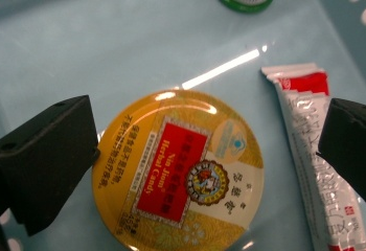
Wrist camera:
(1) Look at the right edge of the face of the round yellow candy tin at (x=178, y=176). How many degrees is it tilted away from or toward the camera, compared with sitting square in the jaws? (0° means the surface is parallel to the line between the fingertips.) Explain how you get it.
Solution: Normal (right, down, forward): [0.05, -0.11, -0.99]
Line between the fingertips: [1.00, 0.00, -0.04]
Result: Away from the camera by 5°
